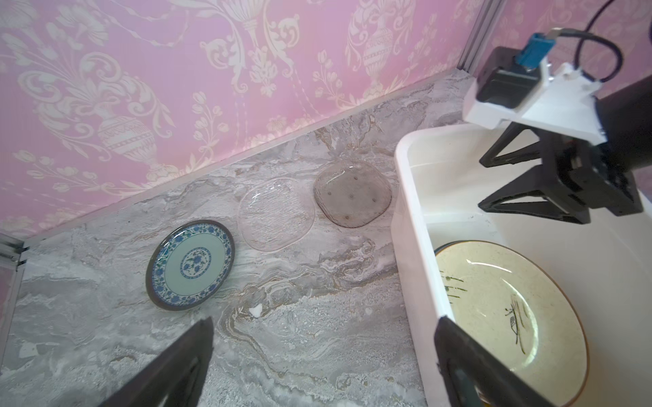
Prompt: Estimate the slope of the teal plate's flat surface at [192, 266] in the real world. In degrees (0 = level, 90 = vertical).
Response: 1 degree.

